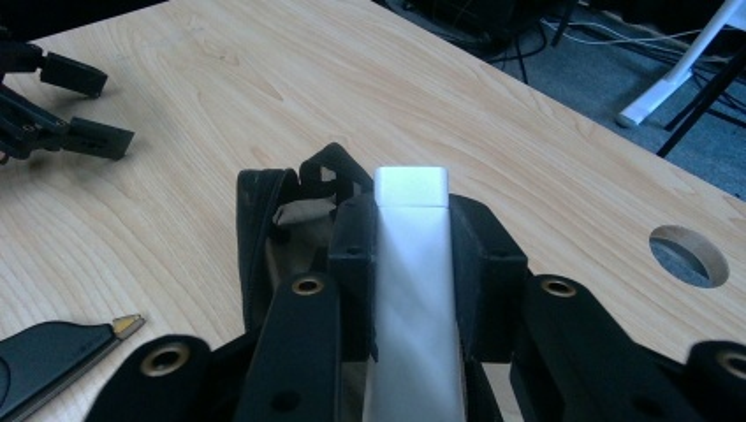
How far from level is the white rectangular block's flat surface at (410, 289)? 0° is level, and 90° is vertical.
15°
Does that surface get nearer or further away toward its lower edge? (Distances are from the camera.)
nearer
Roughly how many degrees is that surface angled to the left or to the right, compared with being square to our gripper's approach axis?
left by 1°
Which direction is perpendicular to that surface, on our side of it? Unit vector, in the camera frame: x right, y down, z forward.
(0.00, -0.38, -0.93)
